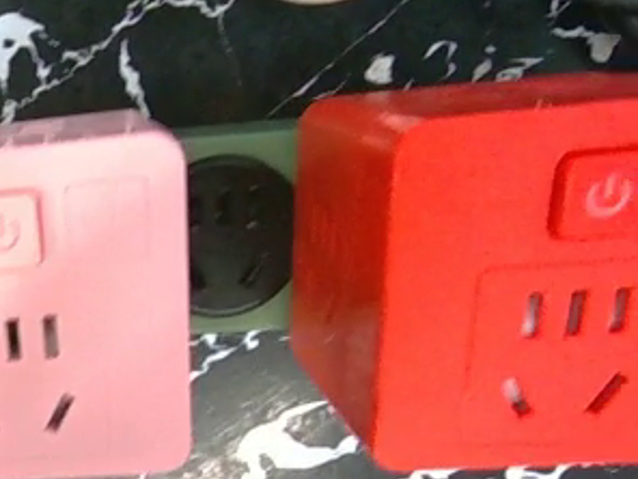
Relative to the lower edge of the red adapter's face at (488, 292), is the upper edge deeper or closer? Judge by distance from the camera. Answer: Closer
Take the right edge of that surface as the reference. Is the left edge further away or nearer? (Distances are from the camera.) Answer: Nearer
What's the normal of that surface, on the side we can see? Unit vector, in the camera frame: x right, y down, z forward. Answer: (0.27, 0.21, -0.94)
